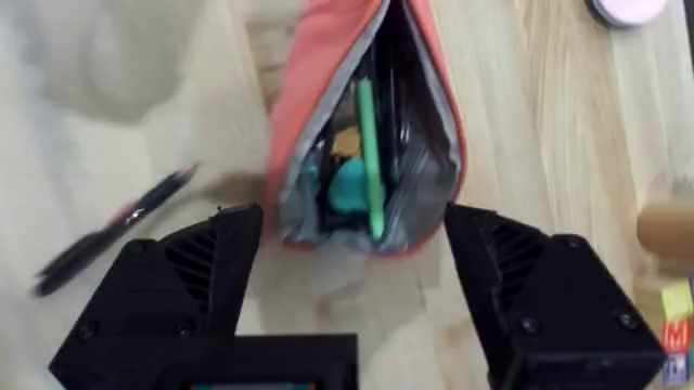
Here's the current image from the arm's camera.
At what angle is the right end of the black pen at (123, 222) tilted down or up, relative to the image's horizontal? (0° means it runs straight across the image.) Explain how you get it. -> Ends: right (197, 165); left (33, 292)
Result: 38 degrees up
